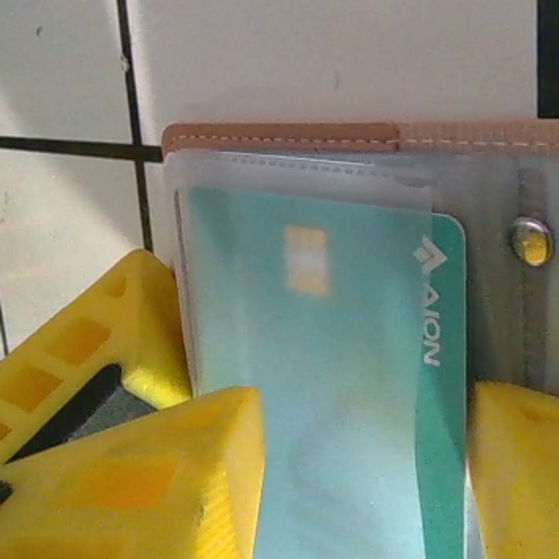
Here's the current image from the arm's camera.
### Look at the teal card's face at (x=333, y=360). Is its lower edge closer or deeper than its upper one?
Deeper.

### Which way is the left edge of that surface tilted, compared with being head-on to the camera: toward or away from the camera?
Away.

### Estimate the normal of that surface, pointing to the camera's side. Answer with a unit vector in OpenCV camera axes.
[-0.64, 0.28, -0.71]

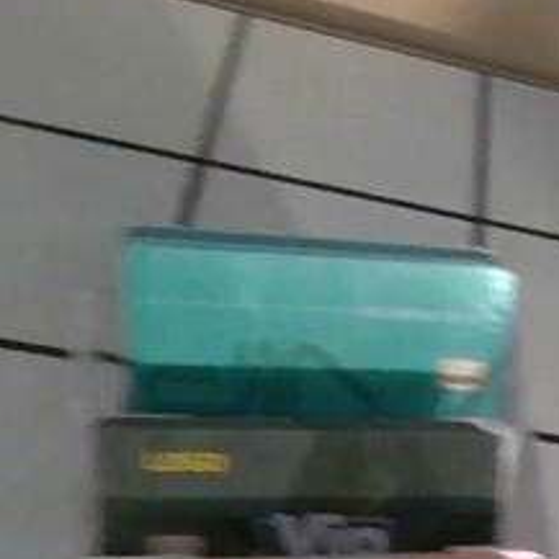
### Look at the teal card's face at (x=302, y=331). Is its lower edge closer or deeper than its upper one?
Deeper.

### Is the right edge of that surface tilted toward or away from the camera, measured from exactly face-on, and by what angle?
Away by 7 degrees.

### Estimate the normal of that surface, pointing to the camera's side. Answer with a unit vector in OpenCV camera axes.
[0.10, 0.20, -0.97]

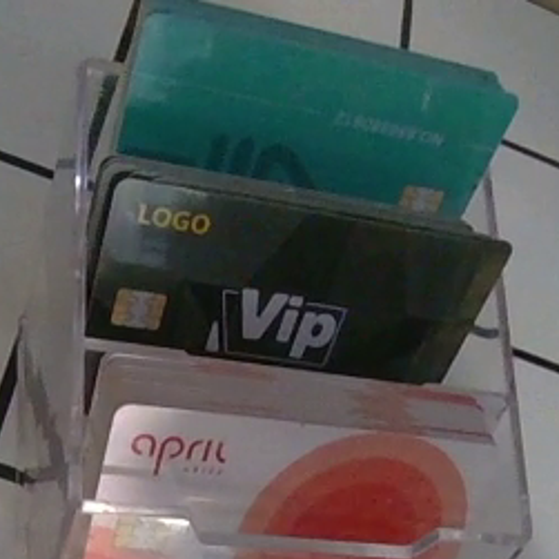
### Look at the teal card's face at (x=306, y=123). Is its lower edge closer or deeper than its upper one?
Deeper.

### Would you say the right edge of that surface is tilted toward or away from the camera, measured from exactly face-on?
Away.

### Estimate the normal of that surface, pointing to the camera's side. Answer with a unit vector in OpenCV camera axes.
[0.29, 0.45, -0.85]

